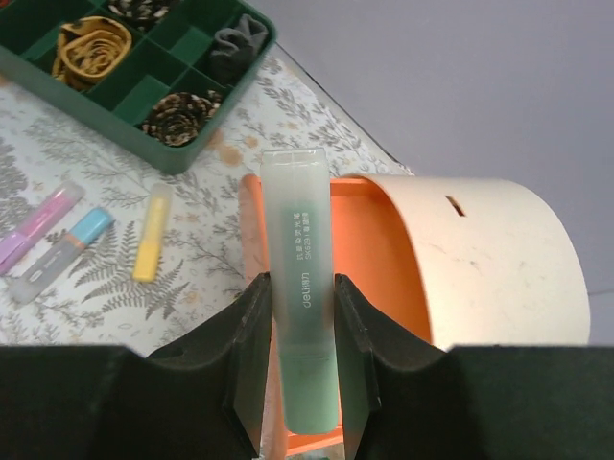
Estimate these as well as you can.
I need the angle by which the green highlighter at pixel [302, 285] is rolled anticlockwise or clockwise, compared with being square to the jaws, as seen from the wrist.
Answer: anticlockwise by 5 degrees
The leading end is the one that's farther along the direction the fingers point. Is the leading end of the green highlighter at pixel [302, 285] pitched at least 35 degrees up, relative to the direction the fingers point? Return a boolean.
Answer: true
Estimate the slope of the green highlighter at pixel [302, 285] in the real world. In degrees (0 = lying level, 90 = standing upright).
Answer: 24 degrees
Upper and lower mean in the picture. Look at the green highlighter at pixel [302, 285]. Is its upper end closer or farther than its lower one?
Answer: closer
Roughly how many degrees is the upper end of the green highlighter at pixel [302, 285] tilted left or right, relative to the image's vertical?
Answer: left by 4 degrees
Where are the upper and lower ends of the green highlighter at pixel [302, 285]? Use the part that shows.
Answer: [292, 149] and [313, 433]
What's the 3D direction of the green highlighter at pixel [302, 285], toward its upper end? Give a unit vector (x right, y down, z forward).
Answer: [-0.07, -0.98, -0.17]
